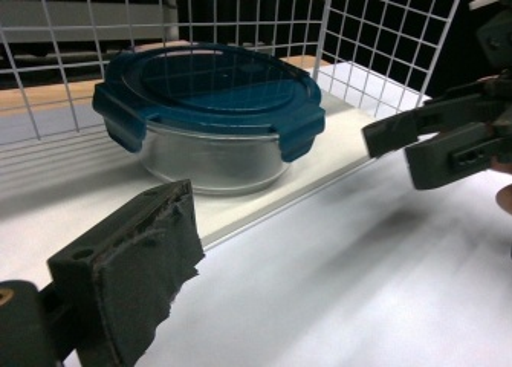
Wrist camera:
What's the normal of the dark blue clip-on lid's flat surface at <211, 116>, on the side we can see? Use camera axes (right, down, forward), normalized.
(0.07, -0.79, -0.61)
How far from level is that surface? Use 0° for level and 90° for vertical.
2°
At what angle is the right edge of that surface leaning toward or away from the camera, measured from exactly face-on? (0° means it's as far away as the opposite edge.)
3° away
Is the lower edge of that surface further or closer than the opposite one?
closer
